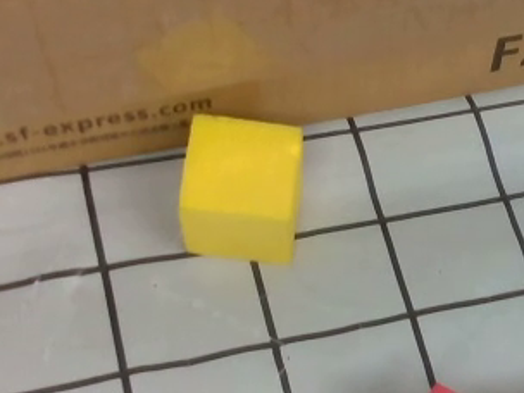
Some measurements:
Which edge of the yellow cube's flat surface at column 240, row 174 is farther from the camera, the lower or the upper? The upper edge.
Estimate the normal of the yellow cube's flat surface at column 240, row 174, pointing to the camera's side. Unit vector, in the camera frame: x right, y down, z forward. x=-0.04, y=-0.48, z=-0.88
